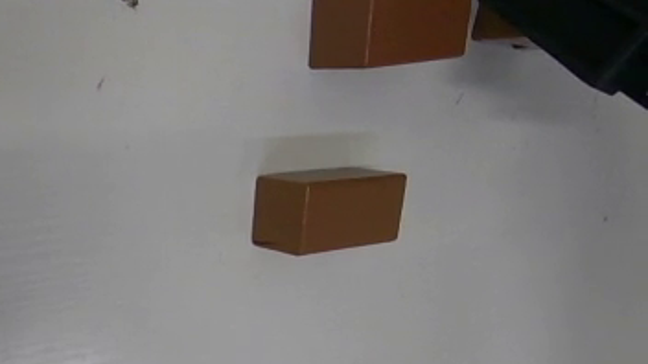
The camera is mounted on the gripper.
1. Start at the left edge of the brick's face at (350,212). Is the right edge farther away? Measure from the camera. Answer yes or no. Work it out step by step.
Normal (right, down, forward): x=0.72, y=0.14, z=-0.68
Result: yes
